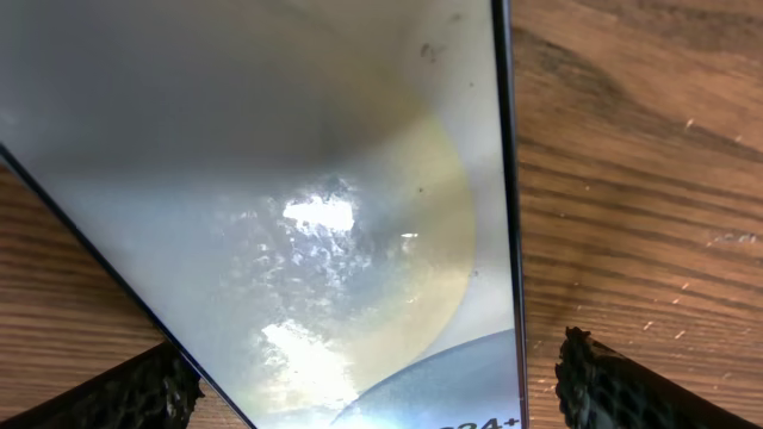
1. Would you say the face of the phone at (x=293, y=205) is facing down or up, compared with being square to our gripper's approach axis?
Down
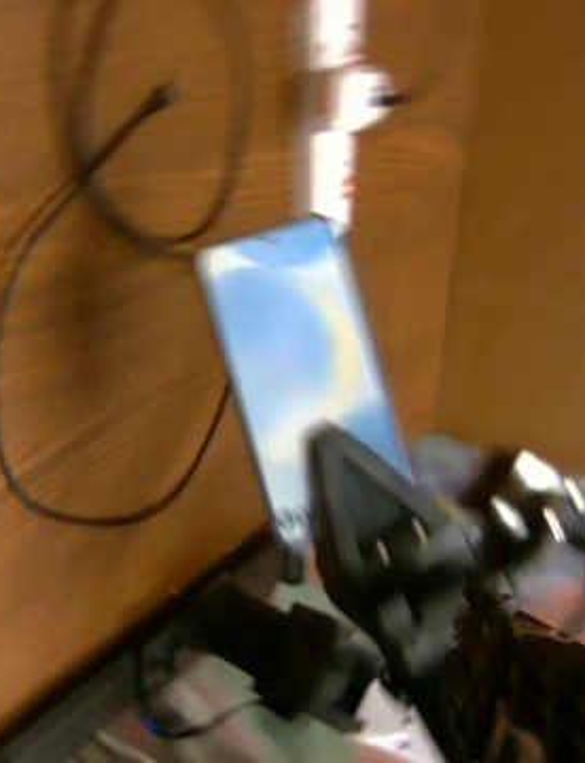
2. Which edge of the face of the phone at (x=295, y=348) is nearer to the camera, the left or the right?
Left
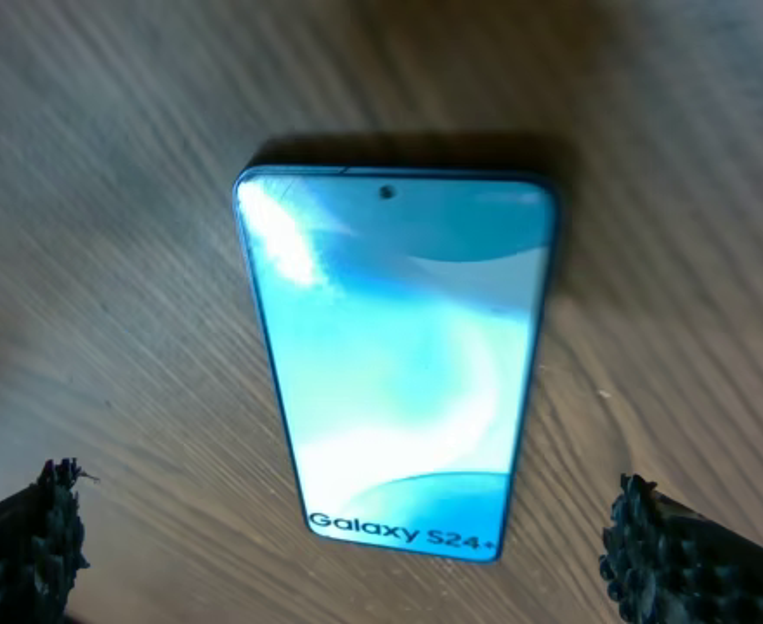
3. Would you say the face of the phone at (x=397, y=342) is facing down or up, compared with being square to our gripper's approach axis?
Down
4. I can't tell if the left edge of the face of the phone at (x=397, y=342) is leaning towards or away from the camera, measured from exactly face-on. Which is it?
Away
